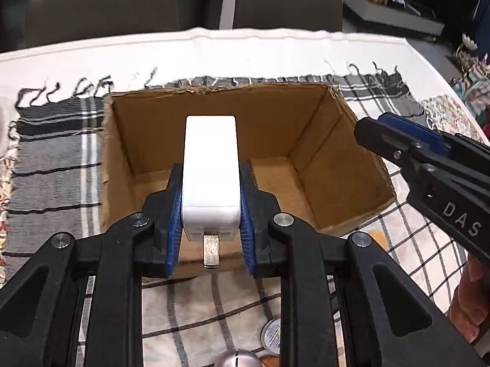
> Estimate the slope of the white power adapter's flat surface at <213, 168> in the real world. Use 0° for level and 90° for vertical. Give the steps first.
Normal (right, down, forward): [0.11, -0.45, -0.88]
Up: [0.21, -0.44, -0.87]
Result: 6°.
